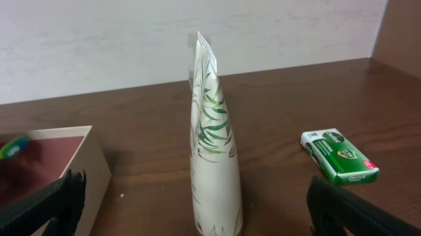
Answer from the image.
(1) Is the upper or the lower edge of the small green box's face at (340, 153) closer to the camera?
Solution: lower
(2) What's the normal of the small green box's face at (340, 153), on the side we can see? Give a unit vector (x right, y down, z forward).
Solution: (-0.10, -0.80, -0.59)
